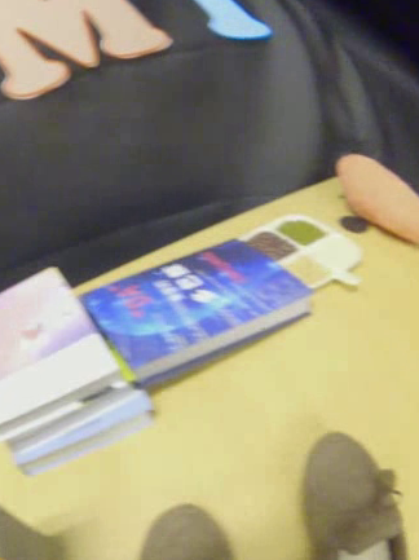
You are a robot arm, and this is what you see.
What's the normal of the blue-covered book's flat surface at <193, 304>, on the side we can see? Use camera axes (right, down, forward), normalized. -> x=-0.05, y=-0.83, z=-0.55
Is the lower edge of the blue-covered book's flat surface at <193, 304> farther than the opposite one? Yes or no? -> No.
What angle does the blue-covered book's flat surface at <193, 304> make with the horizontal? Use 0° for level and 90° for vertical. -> 9 deg.
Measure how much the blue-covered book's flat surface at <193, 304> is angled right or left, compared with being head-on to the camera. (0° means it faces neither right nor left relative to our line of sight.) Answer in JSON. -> {"direction": "left", "degrees": 6}
